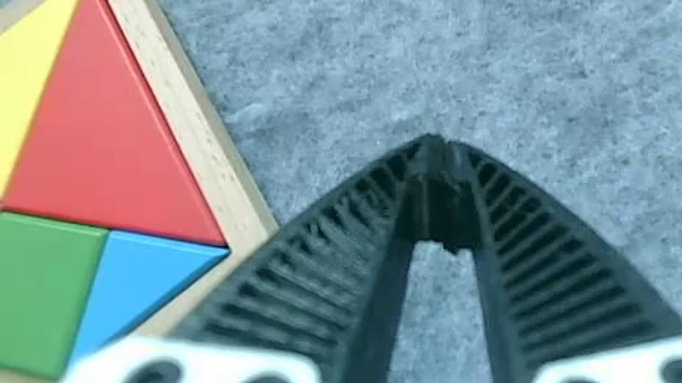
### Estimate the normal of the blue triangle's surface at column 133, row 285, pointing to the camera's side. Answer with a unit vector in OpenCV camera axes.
(-0.41, -0.13, -0.90)

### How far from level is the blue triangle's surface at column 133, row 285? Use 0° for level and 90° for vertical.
1 degree.

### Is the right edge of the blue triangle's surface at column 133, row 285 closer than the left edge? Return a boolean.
True

